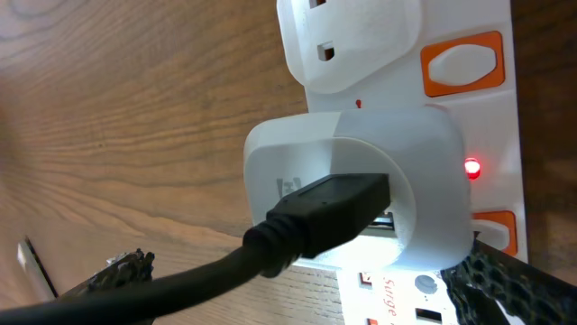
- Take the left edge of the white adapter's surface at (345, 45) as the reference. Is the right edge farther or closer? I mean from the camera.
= Closer
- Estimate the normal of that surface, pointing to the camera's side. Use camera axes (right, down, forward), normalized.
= (-0.50, 0.26, -0.82)
